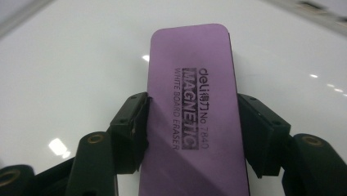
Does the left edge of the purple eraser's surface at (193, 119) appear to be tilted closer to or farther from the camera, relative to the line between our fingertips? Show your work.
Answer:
Normal (right, down, forward): [-0.14, -0.32, -0.94]
Line between the fingertips: [1.00, 0.01, 0.01]
Result: Farther.
